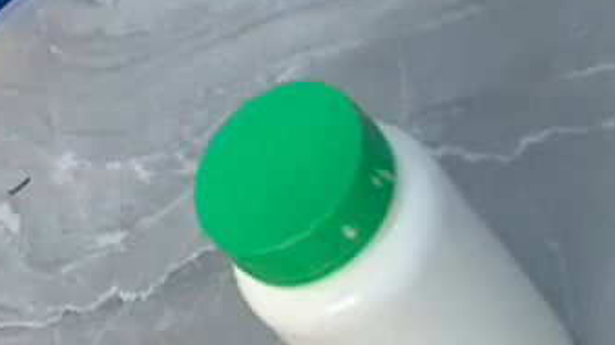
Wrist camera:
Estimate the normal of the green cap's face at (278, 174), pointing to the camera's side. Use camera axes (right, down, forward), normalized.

x=-0.49, y=-0.44, z=-0.75

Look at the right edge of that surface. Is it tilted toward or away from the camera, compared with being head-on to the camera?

Toward the camera.

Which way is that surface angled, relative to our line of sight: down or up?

Up.

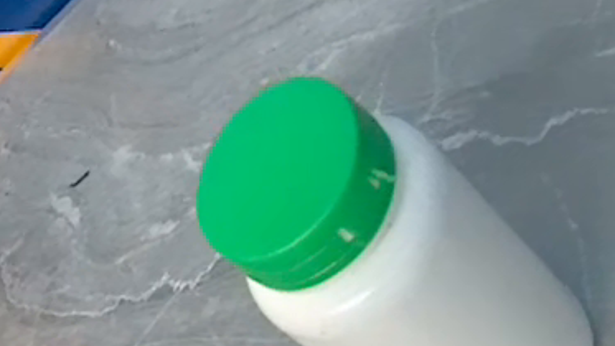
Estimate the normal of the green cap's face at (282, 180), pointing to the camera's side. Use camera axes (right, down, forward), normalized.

x=-0.55, y=-0.42, z=-0.72

